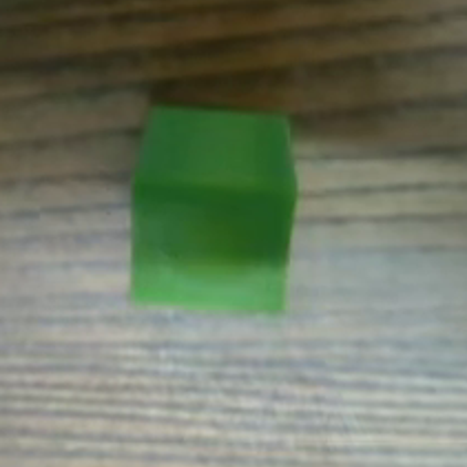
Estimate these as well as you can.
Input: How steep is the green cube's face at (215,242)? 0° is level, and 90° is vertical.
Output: 4 degrees
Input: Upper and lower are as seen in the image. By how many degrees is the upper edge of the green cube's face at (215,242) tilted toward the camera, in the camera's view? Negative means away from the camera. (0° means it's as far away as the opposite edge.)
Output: 30
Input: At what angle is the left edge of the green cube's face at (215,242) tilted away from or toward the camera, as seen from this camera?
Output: away from the camera by 2 degrees
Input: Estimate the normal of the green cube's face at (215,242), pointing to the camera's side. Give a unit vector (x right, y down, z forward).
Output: x=-0.01, y=0.49, z=-0.87
